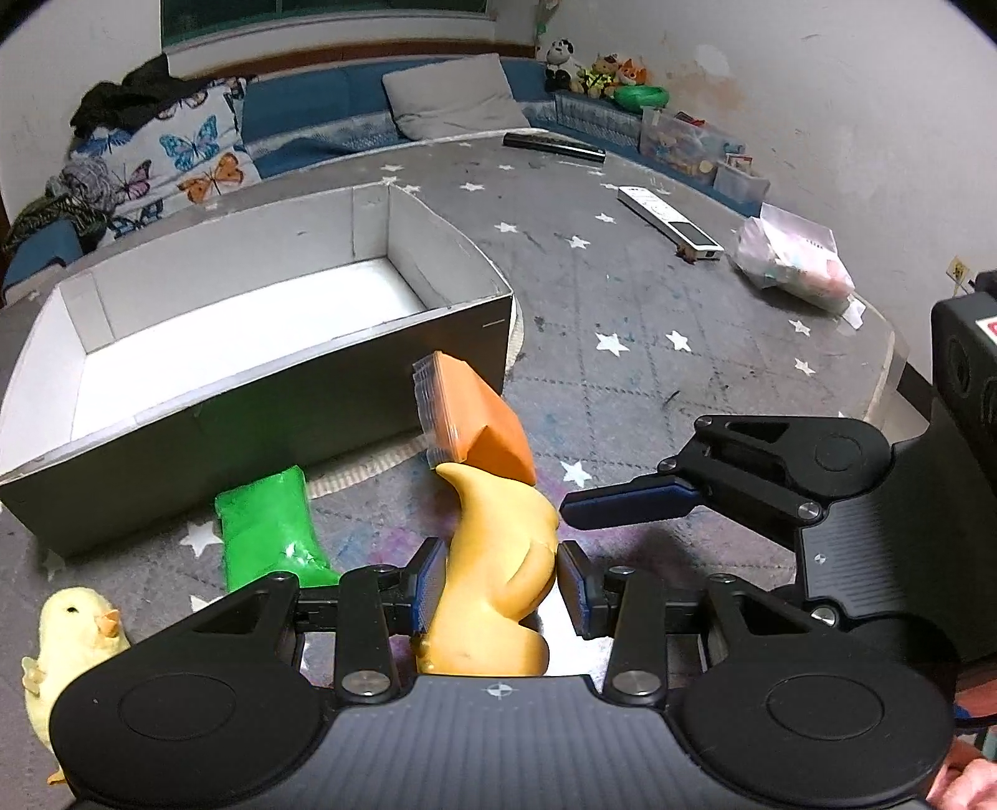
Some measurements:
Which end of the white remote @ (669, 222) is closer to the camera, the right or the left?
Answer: Right
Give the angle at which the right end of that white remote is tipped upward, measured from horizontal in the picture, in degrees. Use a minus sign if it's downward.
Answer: -39
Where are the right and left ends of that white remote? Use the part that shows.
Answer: (716, 261) and (621, 185)
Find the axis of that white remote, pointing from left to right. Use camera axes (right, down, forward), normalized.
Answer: [0.32, 0.72, -0.62]
